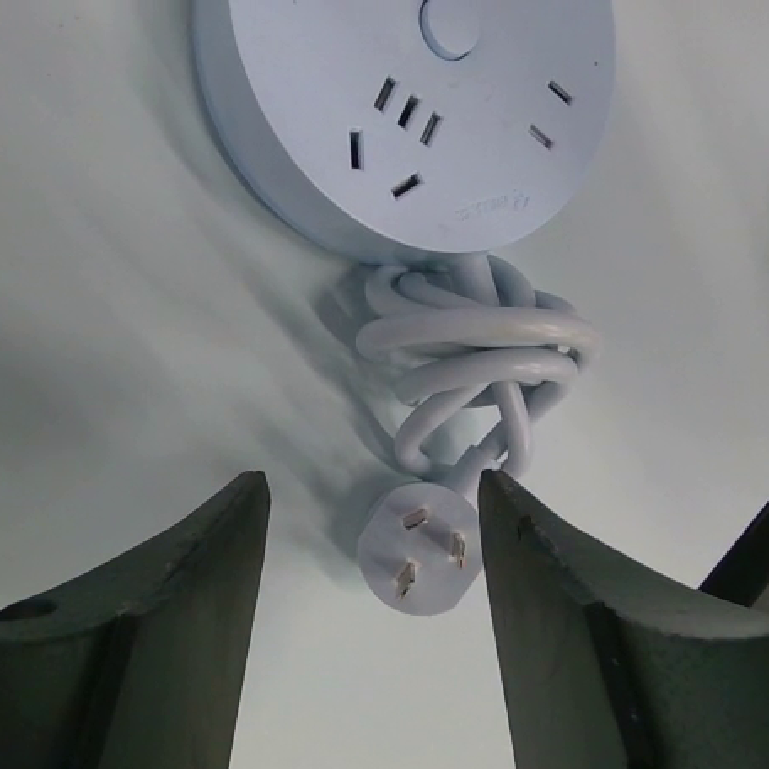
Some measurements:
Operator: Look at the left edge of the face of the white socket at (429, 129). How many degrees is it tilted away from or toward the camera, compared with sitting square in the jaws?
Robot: 26 degrees toward
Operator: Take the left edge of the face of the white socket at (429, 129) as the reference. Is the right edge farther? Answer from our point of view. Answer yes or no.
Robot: yes
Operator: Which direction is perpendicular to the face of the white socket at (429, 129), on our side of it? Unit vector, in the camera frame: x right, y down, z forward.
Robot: (0.44, 0.09, -0.89)
